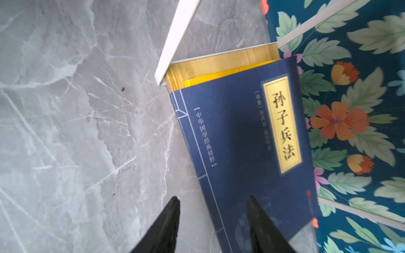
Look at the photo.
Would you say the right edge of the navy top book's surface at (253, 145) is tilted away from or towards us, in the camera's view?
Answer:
Away.
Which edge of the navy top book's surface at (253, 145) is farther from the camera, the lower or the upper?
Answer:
Lower.
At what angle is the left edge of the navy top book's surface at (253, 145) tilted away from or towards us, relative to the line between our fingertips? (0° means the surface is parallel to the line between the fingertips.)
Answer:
Towards by 21°.
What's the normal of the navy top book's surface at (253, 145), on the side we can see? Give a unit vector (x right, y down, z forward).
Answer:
(0.31, 0.08, -0.95)
